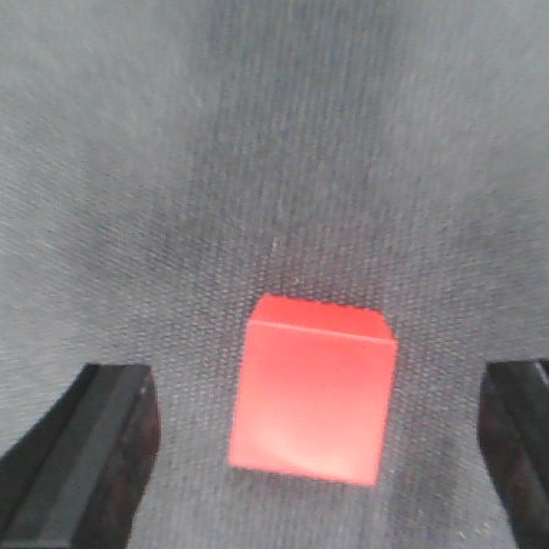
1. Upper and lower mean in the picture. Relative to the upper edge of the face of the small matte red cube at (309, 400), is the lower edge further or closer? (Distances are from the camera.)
Further
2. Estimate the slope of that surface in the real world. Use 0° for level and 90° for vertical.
3°
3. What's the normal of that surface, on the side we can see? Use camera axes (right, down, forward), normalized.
[-0.08, 0.09, -0.99]
